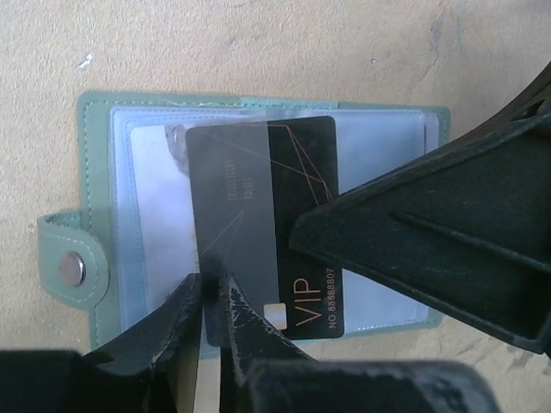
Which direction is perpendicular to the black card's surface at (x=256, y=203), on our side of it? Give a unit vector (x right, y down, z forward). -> [0.18, 0.10, -0.98]
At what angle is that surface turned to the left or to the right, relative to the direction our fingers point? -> To the right by 4°.
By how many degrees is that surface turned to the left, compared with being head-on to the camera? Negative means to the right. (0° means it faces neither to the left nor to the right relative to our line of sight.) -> -7
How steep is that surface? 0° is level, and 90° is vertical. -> 13°.
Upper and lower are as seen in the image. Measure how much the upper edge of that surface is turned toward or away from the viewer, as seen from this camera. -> Toward the viewer by 5°.
